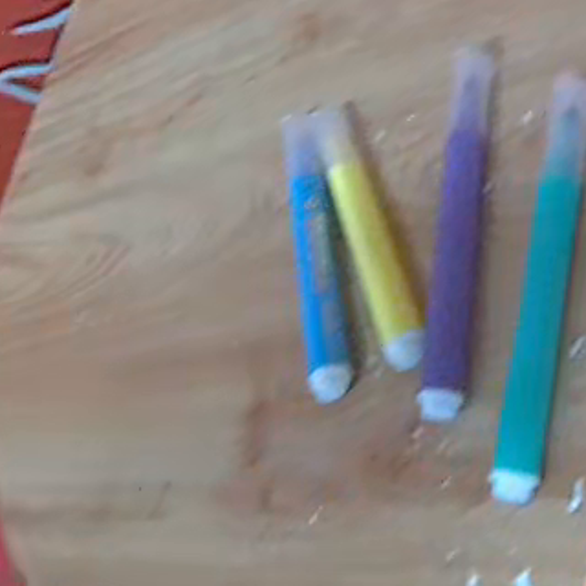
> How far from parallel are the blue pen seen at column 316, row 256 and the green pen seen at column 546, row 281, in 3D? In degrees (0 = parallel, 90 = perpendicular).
30 deg
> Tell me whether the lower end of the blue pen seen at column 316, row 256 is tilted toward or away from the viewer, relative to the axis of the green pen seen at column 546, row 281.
Toward
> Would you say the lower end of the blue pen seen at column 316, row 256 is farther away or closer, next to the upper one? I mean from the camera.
Closer
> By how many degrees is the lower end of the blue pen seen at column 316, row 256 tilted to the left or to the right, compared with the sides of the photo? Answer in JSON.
{"direction": "right", "degrees": 7}
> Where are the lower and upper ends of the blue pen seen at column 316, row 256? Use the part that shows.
column 335, row 401 and column 298, row 115
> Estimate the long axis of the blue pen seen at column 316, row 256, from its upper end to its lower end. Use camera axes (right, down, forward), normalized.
[0.10, 0.77, -0.63]
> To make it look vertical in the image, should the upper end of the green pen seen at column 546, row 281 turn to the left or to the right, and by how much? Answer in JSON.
{"turn": "left", "degrees": 9}
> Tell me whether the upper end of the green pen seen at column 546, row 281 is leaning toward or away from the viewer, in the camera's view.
Away
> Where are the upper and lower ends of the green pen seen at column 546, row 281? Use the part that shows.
column 578, row 73 and column 513, row 504
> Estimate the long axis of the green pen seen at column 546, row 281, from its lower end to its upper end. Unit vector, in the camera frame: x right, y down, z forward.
[0.23, -0.93, 0.27]
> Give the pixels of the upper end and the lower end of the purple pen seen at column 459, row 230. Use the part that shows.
column 476, row 45 and column 441, row 423
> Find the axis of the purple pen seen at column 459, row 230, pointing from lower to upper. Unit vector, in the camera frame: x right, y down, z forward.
[0.15, -0.91, 0.39]
